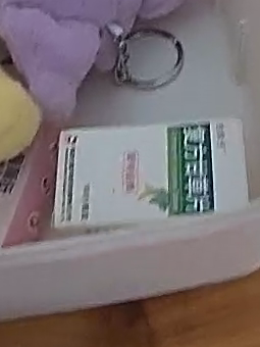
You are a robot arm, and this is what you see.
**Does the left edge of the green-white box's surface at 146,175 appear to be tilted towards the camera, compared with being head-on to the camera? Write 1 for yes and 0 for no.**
0

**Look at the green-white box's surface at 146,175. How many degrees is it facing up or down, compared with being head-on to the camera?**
Up by 23°

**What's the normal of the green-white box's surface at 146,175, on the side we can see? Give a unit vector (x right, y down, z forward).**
[-0.17, -0.38, -0.91]

